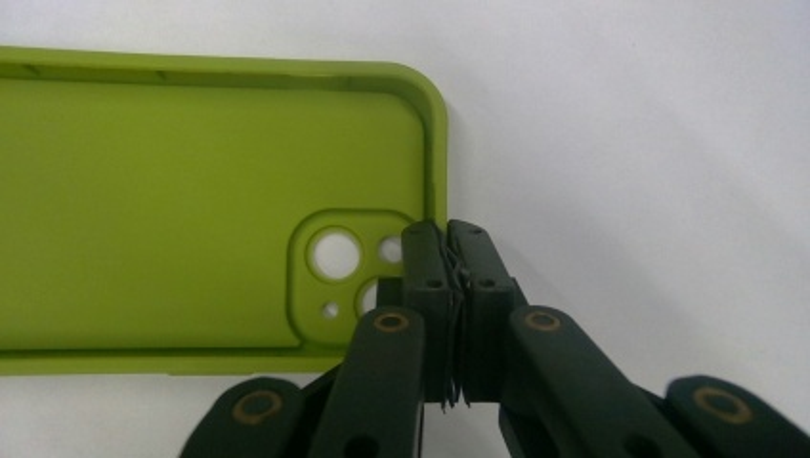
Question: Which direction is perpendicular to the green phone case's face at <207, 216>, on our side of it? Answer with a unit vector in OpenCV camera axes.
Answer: [0.08, -0.03, -1.00]

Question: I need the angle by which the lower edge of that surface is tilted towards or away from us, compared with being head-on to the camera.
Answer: 3 degrees towards.

